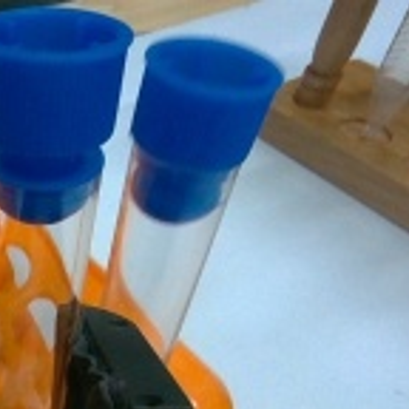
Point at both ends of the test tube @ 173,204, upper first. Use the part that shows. 221,41 and 131,347
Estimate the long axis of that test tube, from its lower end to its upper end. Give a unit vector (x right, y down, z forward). x=0.23, y=-0.75, z=-0.62
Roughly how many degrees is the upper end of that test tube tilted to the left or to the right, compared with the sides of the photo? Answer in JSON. {"direction": "right", "degrees": 16}
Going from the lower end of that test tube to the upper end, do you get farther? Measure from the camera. no
